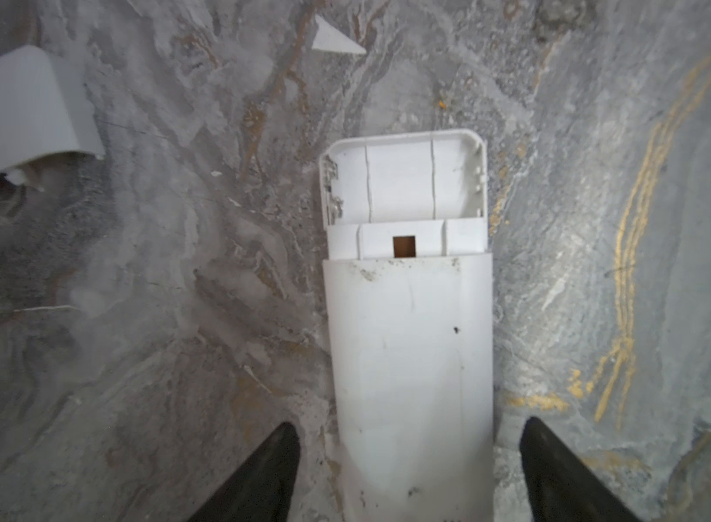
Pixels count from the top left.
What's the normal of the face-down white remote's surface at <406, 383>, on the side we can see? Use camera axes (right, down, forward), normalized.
x=-0.27, y=0.11, z=-0.96

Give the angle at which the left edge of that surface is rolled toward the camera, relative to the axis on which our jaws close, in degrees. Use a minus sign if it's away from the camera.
-6

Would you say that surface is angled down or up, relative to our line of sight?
Down

